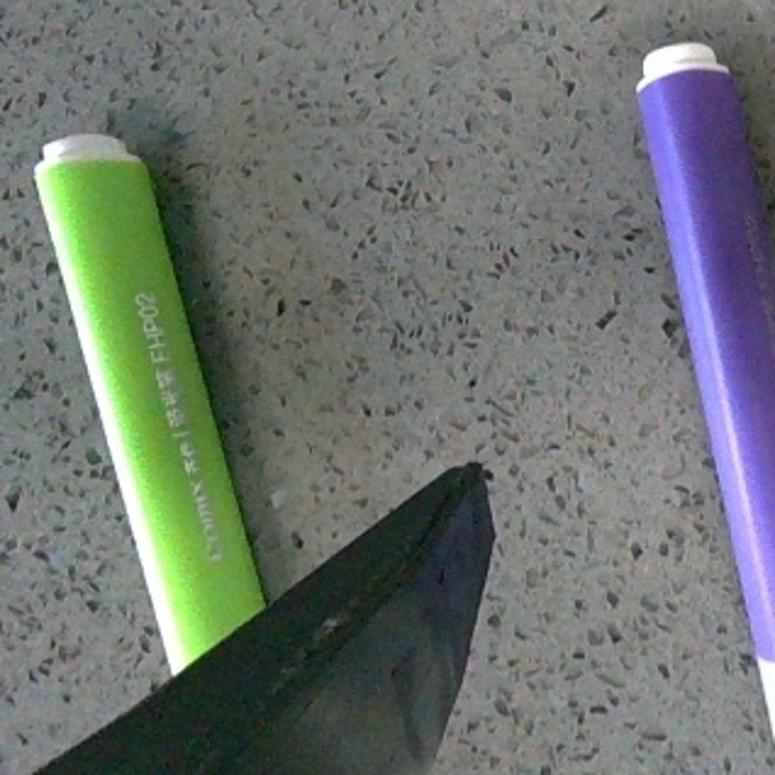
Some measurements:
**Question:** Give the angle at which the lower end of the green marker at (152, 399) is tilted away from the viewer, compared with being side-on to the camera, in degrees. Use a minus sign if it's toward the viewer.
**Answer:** -8

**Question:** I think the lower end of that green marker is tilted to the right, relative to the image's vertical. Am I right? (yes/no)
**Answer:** Yes.

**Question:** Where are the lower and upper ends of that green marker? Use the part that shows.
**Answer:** (222, 654) and (80, 136)

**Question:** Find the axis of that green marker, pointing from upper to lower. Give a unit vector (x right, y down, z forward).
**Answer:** x=0.27, y=0.96, z=-0.08

